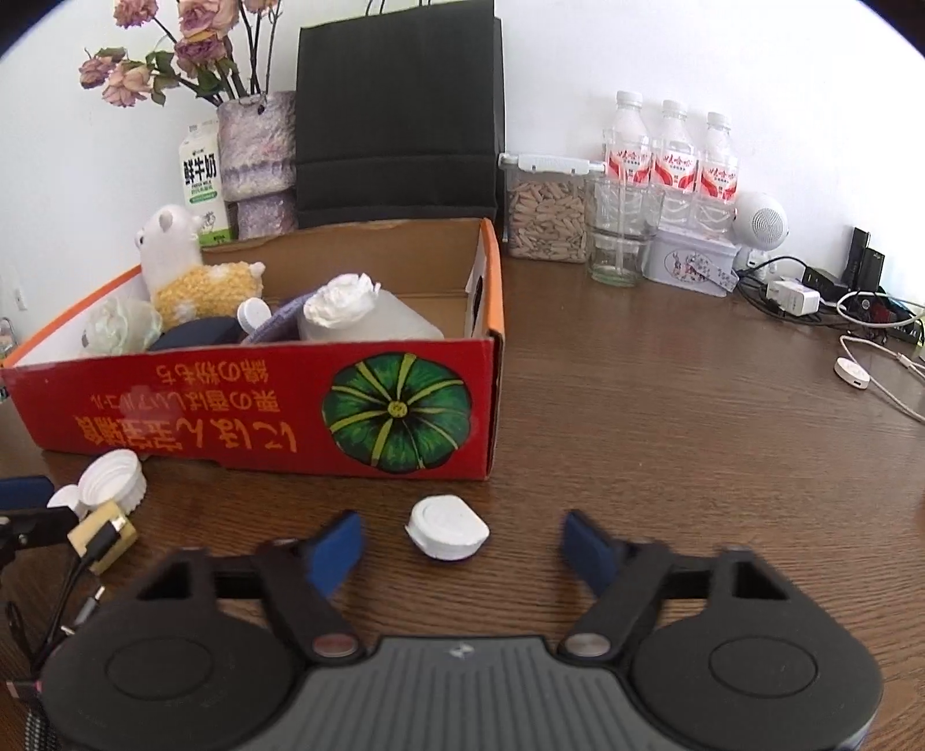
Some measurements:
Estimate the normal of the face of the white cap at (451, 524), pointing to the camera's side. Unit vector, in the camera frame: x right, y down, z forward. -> x=0.27, y=-0.86, z=-0.43
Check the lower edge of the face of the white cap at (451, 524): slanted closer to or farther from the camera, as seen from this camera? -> Closer
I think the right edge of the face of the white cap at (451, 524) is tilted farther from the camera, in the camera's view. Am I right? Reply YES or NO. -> YES
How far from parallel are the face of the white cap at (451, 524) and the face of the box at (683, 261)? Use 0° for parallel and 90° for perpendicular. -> 83 degrees
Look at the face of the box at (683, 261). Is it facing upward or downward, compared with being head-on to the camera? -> Down
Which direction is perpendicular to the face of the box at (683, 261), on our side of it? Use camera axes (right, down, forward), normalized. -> x=-0.33, y=0.45, z=-0.83
